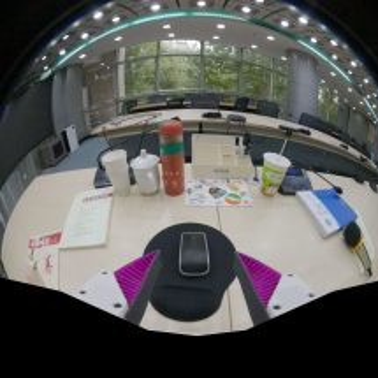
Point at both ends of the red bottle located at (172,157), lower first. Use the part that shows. (175,194) and (170,120)
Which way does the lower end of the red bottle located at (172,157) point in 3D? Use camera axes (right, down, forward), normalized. x=0.02, y=0.83, z=0.56
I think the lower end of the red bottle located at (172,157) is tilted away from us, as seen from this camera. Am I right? yes
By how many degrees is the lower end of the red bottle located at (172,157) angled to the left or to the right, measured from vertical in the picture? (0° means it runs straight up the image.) right by 4°
